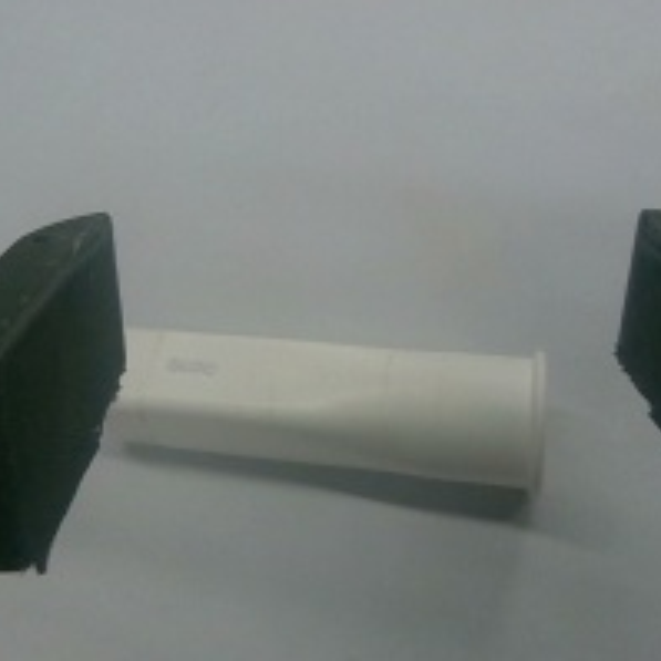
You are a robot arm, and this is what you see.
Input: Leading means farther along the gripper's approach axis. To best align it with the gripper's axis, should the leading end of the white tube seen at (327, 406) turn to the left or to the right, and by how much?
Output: turn it to the right by 74 deg
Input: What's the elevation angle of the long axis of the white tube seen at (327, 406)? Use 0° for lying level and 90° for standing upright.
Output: 3 deg
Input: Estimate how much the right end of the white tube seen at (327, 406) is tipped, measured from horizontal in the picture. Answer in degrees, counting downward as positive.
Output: 7
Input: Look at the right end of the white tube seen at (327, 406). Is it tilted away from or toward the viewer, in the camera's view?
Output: toward the viewer
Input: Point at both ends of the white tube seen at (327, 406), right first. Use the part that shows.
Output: (543, 430) and (114, 381)
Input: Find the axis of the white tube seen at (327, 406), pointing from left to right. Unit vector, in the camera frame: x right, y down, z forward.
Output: (0.97, 0.08, -0.25)
